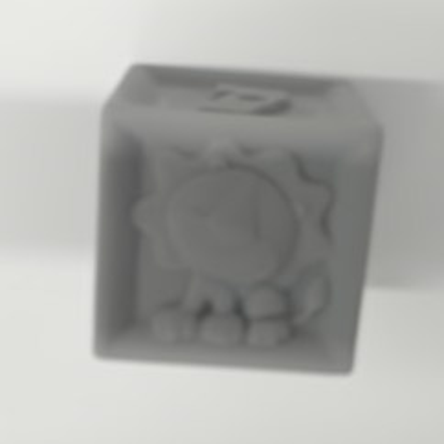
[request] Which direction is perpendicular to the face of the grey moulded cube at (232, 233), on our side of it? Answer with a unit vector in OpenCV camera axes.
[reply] x=-0.01, y=0.29, z=-0.96
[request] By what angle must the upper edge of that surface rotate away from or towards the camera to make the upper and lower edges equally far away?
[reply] turn it 18 deg away from the camera
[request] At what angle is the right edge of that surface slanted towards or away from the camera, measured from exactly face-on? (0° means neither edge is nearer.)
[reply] 0 deg
